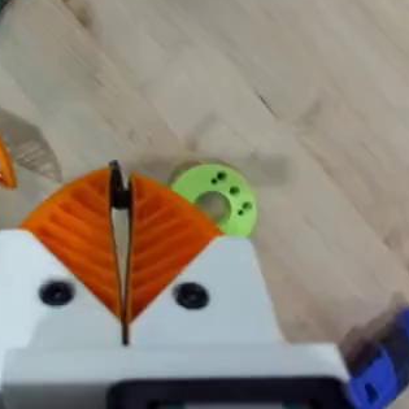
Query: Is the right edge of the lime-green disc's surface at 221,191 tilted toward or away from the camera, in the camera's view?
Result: away from the camera
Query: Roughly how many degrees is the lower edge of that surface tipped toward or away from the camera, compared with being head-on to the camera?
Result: 5° away from the camera
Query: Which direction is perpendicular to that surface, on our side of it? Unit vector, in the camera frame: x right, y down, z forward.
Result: x=0.15, y=0.11, z=-0.98
